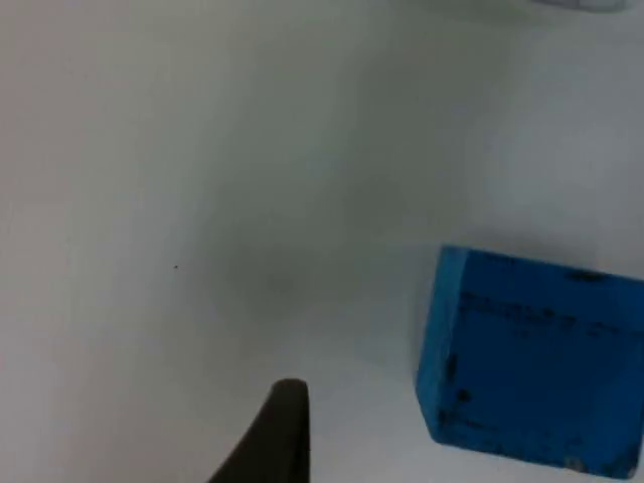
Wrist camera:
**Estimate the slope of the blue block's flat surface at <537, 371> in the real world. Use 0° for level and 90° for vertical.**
2°

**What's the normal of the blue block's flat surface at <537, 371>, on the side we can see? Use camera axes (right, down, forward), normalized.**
x=-0.09, y=-0.02, z=-1.00

